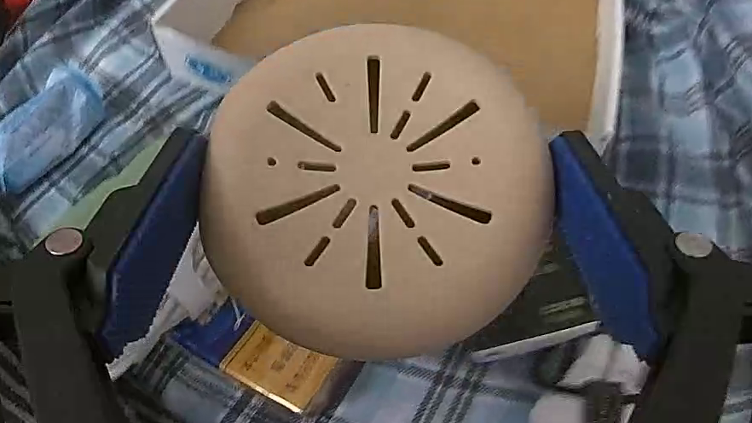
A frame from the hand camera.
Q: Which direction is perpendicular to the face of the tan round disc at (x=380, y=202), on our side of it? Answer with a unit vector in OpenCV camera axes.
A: x=-0.05, y=-0.30, z=-0.95
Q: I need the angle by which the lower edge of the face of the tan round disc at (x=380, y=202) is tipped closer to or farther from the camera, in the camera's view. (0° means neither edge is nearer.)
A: closer by 19 deg
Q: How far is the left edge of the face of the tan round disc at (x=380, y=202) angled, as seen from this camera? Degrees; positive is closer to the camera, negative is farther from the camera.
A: -2
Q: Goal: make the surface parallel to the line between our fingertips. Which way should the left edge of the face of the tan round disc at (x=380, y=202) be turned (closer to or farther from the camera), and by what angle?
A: turn it closer to the camera by 3 deg
